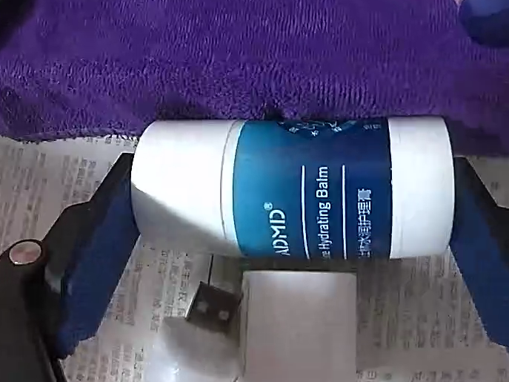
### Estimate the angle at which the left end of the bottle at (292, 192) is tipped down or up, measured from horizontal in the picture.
1° down.

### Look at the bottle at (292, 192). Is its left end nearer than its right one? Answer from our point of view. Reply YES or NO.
NO

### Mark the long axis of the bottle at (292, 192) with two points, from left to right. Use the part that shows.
(131, 188) and (454, 184)

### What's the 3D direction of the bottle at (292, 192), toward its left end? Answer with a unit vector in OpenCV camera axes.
x=-0.97, y=0.00, z=0.23

